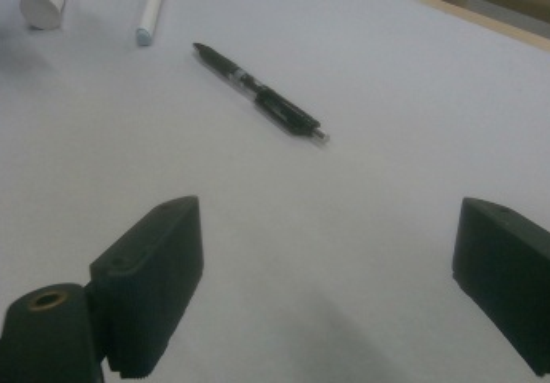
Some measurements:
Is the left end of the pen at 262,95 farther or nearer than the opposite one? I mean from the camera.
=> Farther.
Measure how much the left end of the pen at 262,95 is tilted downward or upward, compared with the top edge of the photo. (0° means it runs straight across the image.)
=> Up by 37 degrees.
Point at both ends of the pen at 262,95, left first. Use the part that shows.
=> 193,44 and 325,142
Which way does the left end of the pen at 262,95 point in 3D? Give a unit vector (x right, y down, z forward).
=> [-0.63, -0.59, 0.51]
